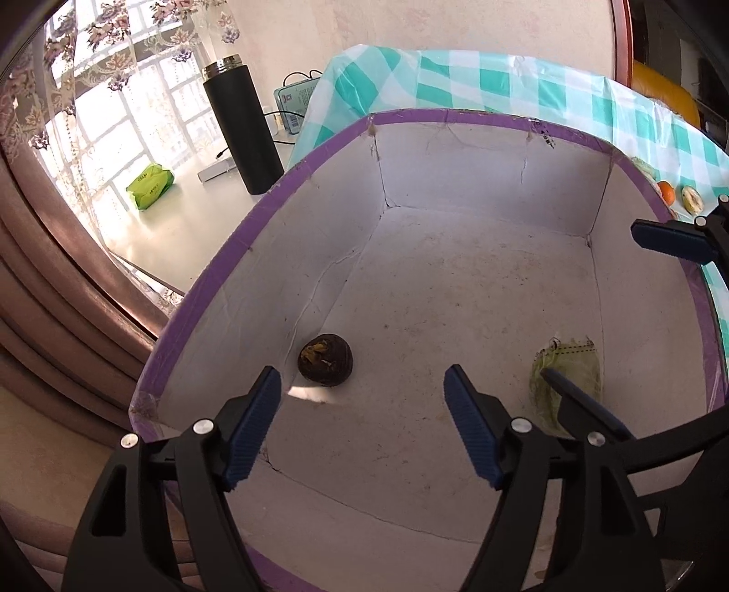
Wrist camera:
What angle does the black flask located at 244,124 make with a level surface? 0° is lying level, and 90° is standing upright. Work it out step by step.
Ends: upper 223,58; lower 267,191
Axis, lower to upper (right, down, forward): [-0.14, -0.65, -0.75]
Up: [-0.18, -0.58, -0.79]
Result: 85 deg
